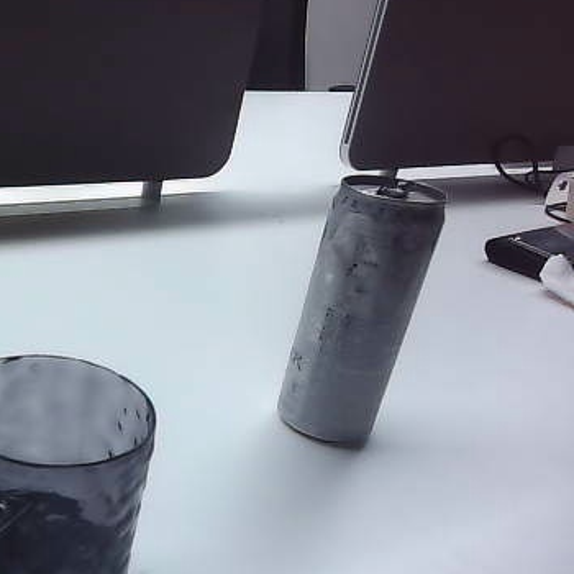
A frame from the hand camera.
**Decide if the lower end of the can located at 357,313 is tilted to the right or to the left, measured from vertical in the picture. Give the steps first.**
Ends: lower 322,440; upper 395,178
Result: To the left

